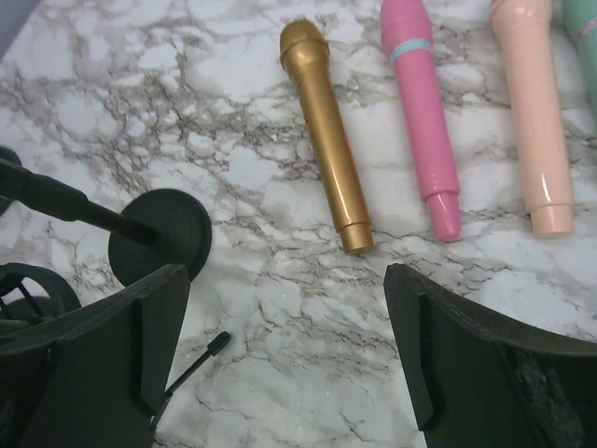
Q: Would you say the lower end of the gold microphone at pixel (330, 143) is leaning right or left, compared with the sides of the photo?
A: Right.
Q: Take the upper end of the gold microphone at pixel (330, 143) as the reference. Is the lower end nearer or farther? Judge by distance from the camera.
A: Nearer.
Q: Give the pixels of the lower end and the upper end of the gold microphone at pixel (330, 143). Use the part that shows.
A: (358, 253) and (297, 20)
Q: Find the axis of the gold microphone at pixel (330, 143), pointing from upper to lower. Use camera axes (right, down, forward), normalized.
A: x=0.20, y=0.94, z=-0.28
